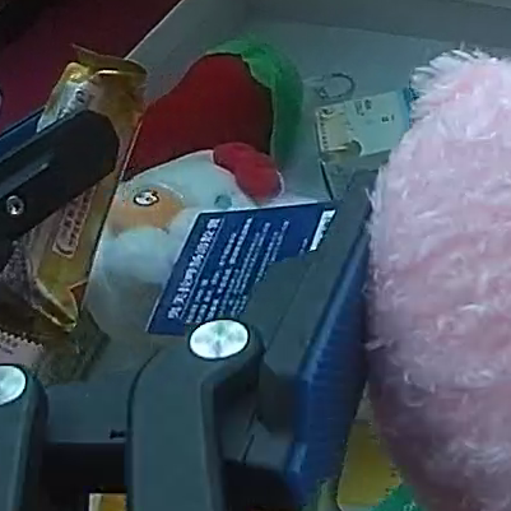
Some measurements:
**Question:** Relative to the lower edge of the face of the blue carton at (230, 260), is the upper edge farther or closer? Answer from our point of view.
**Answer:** Farther

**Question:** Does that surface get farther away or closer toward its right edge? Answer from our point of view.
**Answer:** Closer

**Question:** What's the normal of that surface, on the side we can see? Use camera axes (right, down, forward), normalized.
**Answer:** (-0.54, -0.59, -0.60)

